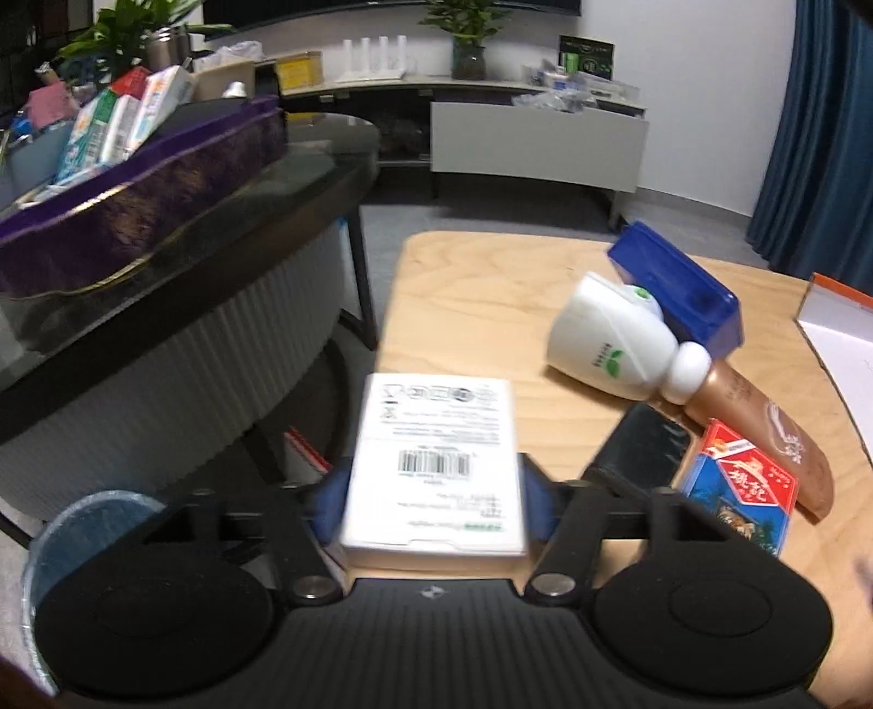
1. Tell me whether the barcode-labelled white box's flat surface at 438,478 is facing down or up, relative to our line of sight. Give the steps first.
Normal (right, down, forward): x=0.01, y=-0.76, z=-0.65
Result: up
